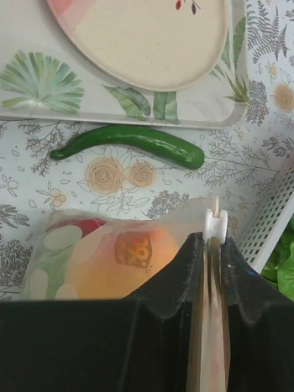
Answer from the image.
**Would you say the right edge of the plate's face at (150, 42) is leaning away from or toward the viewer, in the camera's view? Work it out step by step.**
Normal (right, down, forward): [0.38, 0.00, -0.92]
Result: away

